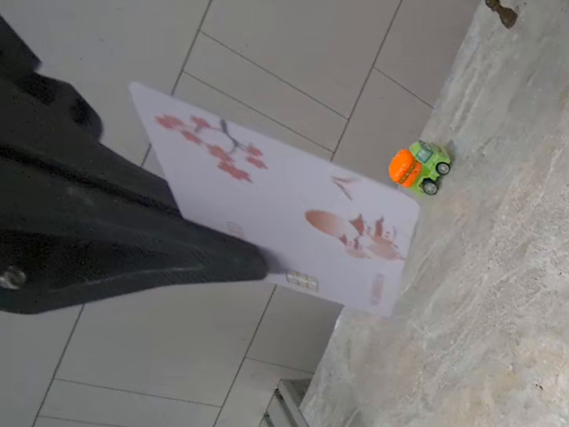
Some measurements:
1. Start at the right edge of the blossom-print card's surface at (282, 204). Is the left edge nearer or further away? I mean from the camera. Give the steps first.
Normal (right, down, forward): (-0.28, 0.61, -0.75)
Result: Further away
